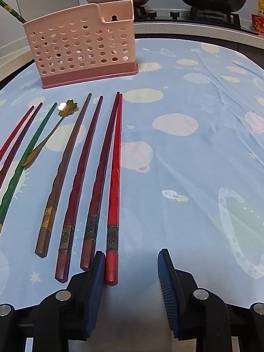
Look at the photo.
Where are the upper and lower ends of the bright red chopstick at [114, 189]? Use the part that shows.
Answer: [120, 93] and [111, 285]
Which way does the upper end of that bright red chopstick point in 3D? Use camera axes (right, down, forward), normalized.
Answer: [-0.01, -0.75, 0.66]
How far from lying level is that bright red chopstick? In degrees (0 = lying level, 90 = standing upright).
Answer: 0 degrees
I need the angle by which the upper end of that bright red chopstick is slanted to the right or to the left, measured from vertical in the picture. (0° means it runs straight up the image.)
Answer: 3 degrees right
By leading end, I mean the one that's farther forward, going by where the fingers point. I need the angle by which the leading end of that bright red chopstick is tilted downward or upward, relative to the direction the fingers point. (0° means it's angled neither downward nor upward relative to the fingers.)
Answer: 42 degrees up
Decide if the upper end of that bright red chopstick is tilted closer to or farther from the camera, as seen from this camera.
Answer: farther
